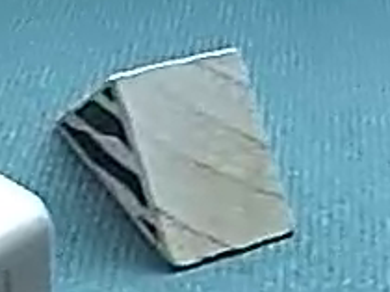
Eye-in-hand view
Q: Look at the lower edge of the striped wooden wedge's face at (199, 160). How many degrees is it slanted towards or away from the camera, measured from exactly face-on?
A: towards by 13°
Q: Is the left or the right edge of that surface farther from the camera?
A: right
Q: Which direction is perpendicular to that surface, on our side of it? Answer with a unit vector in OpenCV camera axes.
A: x=0.40, y=-0.22, z=-0.89
